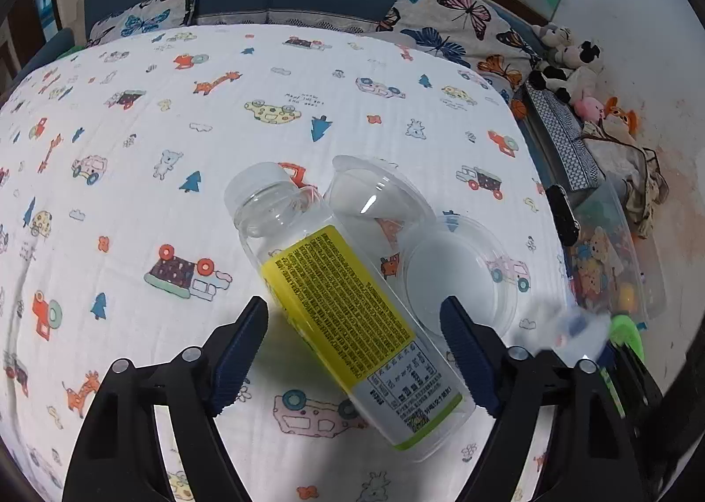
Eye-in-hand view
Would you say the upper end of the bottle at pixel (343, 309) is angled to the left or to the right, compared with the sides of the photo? left
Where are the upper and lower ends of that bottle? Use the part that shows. (250, 166) and (448, 441)
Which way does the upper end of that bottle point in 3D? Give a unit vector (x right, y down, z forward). [-0.58, -0.78, 0.23]
